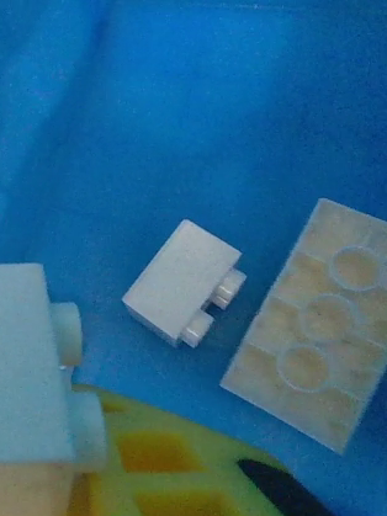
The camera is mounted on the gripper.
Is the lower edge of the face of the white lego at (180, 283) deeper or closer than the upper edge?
Closer
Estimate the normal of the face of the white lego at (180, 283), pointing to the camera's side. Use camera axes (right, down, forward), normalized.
[0.04, -0.25, -0.97]
